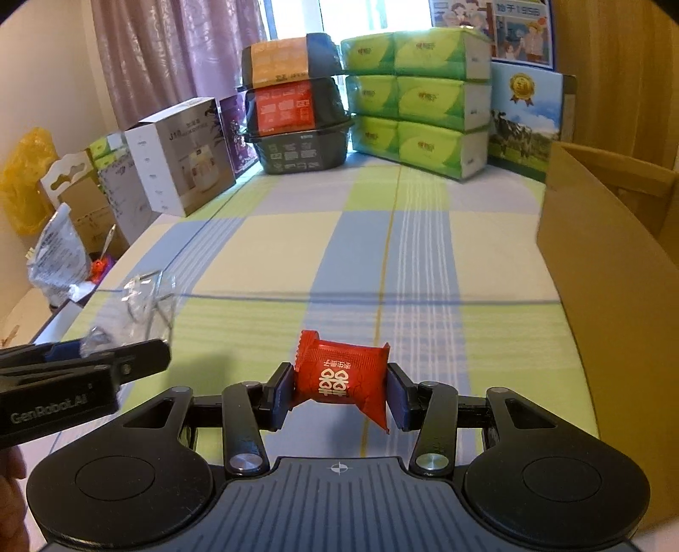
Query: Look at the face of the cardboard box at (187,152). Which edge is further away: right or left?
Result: right
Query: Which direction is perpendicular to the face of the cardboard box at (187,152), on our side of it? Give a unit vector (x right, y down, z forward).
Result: [0.86, 0.26, -0.44]
